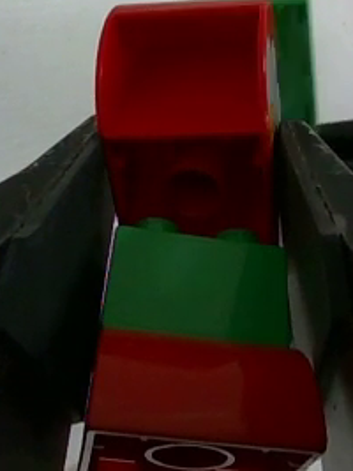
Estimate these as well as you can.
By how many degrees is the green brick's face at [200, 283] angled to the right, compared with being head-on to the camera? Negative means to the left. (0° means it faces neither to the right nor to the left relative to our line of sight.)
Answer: 7
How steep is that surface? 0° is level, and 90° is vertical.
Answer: 55 degrees
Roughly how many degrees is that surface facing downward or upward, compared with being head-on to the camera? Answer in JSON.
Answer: {"direction": "up", "degrees": 24}
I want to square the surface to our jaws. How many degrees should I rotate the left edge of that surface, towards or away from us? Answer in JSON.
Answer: {"turn": "away", "degrees": 9}
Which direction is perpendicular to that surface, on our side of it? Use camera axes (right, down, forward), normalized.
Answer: (0.09, -0.47, -0.88)
